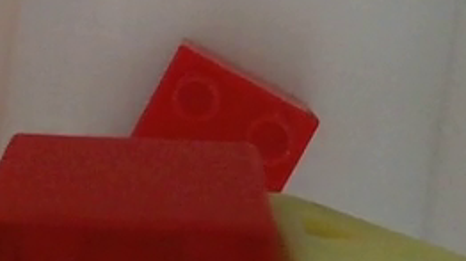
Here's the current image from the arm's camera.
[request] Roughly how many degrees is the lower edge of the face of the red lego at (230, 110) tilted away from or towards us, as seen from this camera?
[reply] Away by 8°
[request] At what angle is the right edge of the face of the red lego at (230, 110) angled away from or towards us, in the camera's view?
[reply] Away by 1°
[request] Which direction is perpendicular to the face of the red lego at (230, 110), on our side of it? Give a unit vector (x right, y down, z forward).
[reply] [0.03, 0.16, -0.99]
